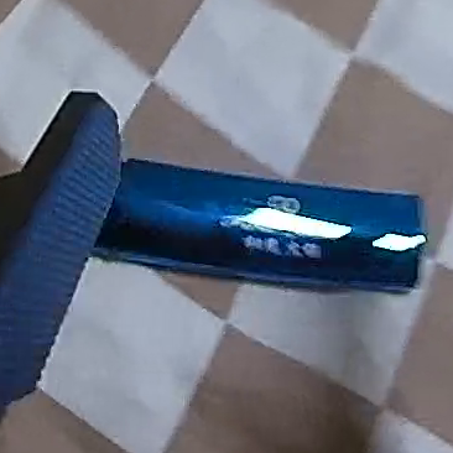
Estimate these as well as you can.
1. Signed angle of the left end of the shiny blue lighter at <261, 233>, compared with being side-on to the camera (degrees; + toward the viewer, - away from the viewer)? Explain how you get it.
Ends: left <98, 208>; right <426, 247>
Axis, right to left (right, down, forward): (-0.99, -0.13, -0.01)
Result: 3
